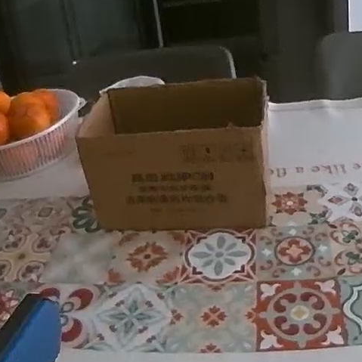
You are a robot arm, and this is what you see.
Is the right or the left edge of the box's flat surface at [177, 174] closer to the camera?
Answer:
Right.
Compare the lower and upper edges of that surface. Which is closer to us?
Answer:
Upper.
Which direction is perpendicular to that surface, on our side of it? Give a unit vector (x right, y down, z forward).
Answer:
(-0.17, 0.59, -0.79)
